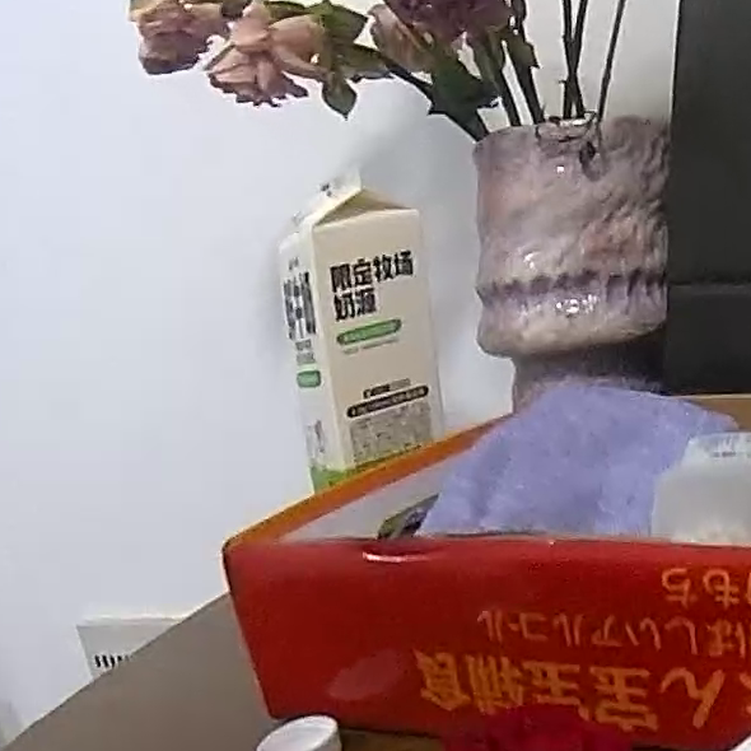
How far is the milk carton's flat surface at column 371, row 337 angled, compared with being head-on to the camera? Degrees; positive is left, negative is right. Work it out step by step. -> Normal (right, down, forward): (0.35, -0.01, -0.94)
Result: -20
